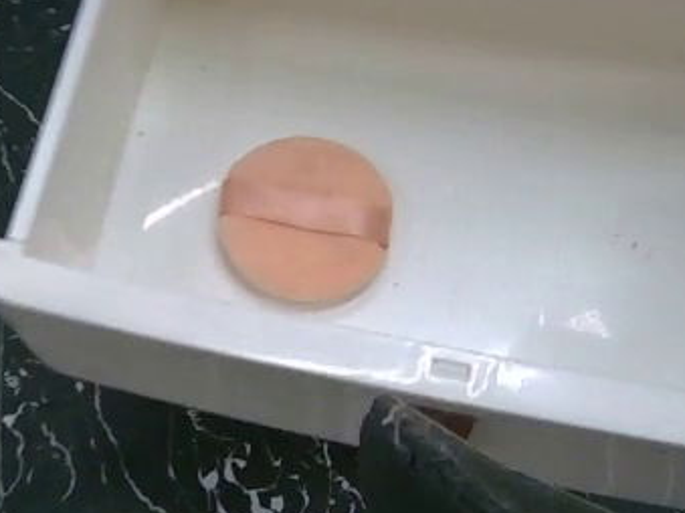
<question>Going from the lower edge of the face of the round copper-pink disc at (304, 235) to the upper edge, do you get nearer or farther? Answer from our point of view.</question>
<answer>farther</answer>
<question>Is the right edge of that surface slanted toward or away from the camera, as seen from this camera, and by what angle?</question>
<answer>away by 6 degrees</answer>
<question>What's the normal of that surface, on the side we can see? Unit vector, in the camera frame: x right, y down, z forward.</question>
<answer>[0.15, -0.26, -0.96]</answer>
